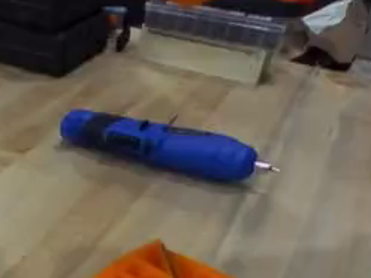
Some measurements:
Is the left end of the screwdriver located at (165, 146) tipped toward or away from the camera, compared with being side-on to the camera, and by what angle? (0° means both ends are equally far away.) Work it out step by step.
Ends: left (60, 123); right (278, 171)
Axis, right to left (right, down, forward): (-0.96, -0.23, 0.14)
Result: 10 degrees away from the camera
